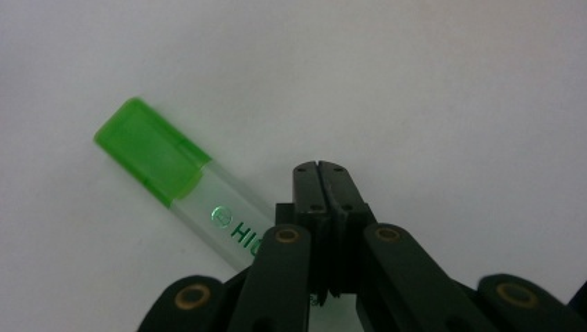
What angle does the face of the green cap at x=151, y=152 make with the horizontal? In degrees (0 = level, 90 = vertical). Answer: 2°.
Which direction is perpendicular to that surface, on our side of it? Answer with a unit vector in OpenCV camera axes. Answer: x=0.06, y=-0.17, z=-0.98
